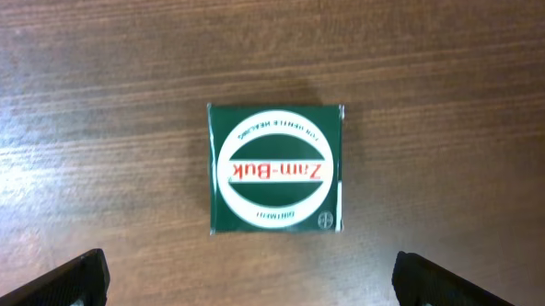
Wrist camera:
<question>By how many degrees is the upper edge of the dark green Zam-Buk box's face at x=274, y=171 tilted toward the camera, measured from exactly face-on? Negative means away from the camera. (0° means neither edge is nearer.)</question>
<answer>6</answer>
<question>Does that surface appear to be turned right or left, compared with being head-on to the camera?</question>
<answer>right</answer>
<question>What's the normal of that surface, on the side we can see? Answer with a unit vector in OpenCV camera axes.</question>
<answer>[0.14, 0.04, -0.99]</answer>
